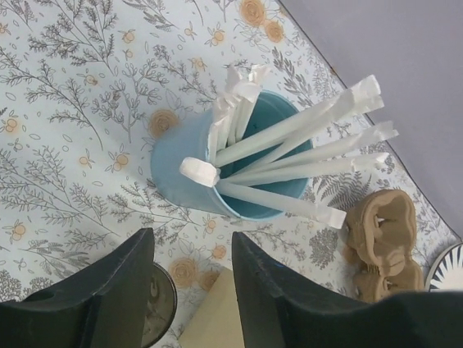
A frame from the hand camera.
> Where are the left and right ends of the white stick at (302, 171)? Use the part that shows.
(227, 182) and (388, 159)
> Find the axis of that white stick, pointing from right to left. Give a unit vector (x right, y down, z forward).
x=-0.82, y=0.13, z=0.55
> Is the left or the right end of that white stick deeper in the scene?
Left
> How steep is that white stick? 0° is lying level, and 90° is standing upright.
62 deg
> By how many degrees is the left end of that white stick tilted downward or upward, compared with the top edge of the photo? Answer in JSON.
{"direction": "down", "degrees": 8}
